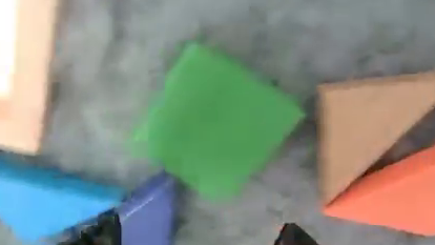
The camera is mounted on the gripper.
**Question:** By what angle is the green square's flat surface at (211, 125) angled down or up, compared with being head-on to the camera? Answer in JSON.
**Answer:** {"direction": "down", "degrees": 27}

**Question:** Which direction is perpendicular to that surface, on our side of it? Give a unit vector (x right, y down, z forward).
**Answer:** x=0.08, y=0.45, z=-0.89

